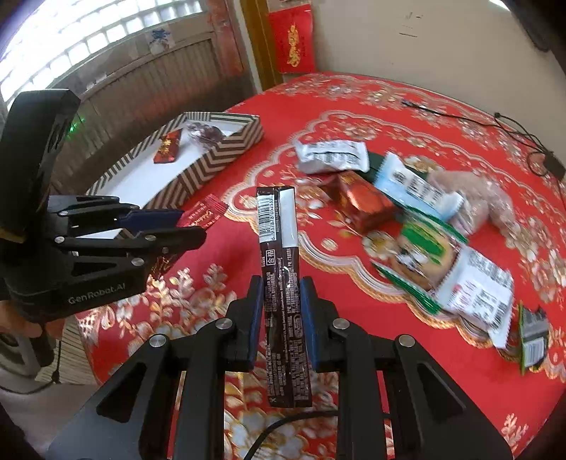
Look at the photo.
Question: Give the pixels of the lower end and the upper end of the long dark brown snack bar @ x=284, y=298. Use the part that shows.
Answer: x=293, y=408 and x=275, y=186

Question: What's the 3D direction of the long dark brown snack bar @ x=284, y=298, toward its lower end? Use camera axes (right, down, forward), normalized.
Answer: x=0.08, y=0.88, z=-0.46

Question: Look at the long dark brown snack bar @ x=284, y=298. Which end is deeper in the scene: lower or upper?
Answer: Upper.

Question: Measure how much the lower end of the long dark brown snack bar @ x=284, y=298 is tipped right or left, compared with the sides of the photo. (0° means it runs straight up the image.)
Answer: 5° right.

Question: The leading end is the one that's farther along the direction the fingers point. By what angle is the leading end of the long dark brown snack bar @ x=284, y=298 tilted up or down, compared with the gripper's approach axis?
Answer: 48° up.

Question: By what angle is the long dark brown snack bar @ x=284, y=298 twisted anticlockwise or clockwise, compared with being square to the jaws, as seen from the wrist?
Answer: 6° anticlockwise.

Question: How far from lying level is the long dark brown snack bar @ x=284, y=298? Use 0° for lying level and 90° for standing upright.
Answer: 10°.

